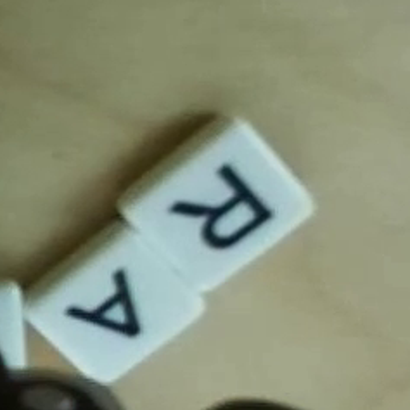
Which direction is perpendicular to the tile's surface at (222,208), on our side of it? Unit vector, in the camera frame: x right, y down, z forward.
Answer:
[0.35, 0.42, -0.83]
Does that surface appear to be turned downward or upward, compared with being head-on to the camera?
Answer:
Down.
